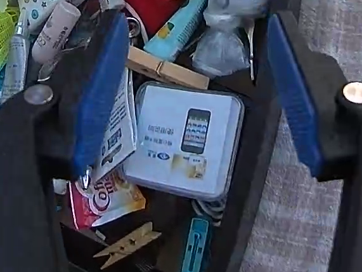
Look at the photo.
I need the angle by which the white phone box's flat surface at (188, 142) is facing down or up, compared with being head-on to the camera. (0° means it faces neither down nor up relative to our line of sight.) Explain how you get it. Normal (right, down, forward): x=-0.29, y=-0.09, z=-0.95
Result: 5° up
